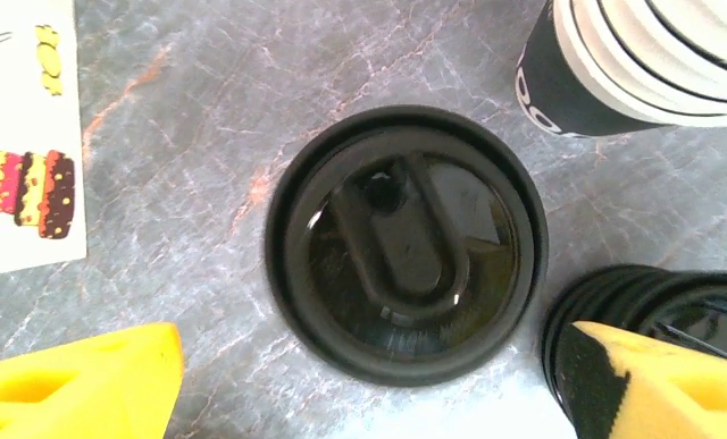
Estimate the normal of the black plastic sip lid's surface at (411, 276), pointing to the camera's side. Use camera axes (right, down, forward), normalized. (-0.02, 0.10, -0.99)
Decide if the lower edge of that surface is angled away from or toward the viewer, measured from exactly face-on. away
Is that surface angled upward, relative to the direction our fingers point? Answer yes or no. yes
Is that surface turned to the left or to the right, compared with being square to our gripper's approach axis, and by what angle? 0°
